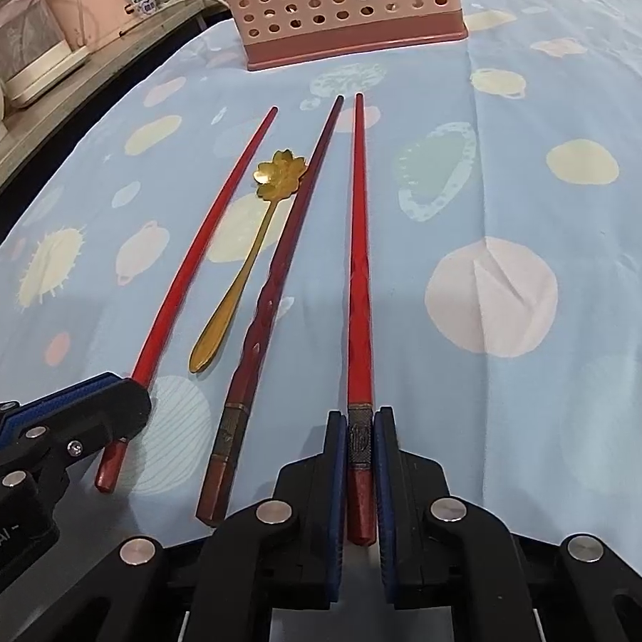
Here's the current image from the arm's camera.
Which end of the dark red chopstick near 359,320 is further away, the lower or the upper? The upper end.
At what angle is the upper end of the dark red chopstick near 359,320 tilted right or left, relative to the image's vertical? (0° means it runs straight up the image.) 0°.
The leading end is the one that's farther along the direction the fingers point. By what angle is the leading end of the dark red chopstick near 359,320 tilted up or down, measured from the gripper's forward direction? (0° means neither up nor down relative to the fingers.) Up by 38°.
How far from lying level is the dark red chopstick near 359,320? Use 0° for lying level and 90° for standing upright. 1°.
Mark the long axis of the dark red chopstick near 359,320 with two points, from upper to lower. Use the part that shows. 359,93 and 360,546
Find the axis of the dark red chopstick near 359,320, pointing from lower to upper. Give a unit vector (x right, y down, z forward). (0.05, -0.81, 0.59)
